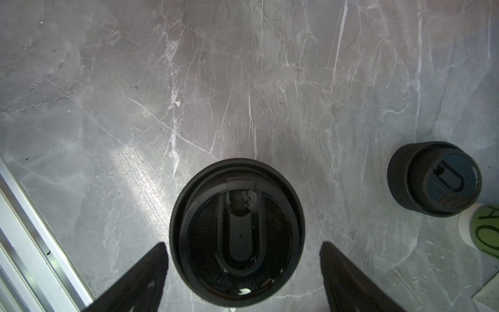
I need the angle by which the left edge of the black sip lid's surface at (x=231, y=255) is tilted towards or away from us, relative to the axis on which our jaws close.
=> towards by 6°
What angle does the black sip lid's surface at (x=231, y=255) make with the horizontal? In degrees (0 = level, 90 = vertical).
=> 2°
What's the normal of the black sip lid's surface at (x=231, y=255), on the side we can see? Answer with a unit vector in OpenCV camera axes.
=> [0.15, 0.01, -0.99]
